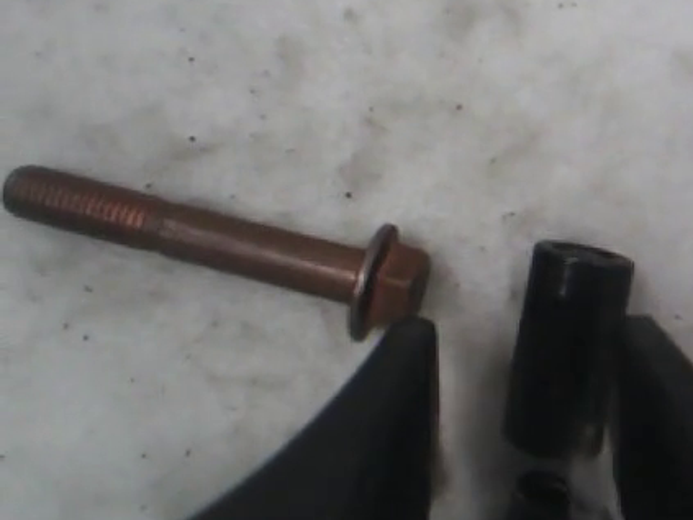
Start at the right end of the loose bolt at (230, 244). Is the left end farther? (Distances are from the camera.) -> yes
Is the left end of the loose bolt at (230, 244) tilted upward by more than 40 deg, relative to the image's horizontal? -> no
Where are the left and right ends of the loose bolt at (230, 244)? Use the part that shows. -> (5, 181) and (423, 297)
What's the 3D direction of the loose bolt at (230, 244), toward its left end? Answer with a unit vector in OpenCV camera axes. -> [-0.92, -0.27, 0.27]
